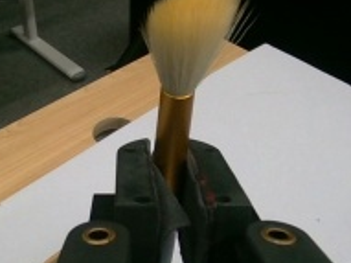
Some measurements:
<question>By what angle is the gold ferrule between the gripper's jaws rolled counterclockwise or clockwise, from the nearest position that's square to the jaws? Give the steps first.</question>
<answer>Ends: lower <168, 191>; upper <177, 92>
Axis, upper to lower (right, down, forward): (-0.07, 0.91, 0.41)
Fingers: (-0.12, -0.25, 0.96)
Result: 1° CW.</answer>
